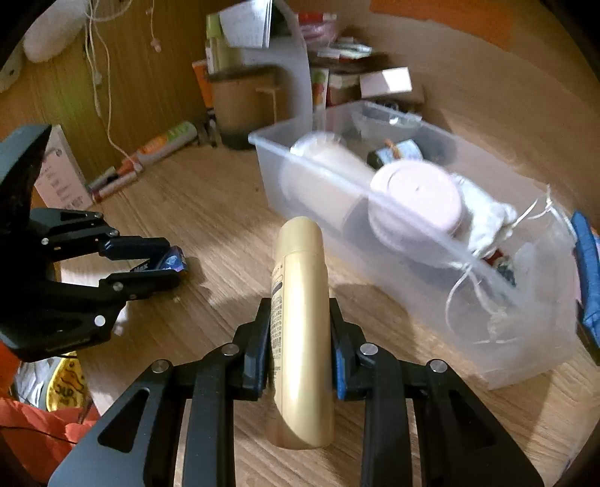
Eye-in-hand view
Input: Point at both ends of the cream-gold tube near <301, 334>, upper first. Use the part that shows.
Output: <299, 217> and <302, 449>
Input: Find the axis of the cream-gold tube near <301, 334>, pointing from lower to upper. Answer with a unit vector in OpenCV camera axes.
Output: [-0.01, -0.80, 0.60]
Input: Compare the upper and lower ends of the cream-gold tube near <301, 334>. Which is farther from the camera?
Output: the upper end
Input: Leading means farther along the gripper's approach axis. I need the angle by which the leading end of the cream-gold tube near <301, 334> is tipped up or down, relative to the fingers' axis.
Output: 40 degrees up
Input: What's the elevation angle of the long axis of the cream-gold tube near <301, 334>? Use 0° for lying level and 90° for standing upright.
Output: 3 degrees
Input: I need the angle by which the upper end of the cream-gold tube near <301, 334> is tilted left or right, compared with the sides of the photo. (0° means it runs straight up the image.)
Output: 1 degree left
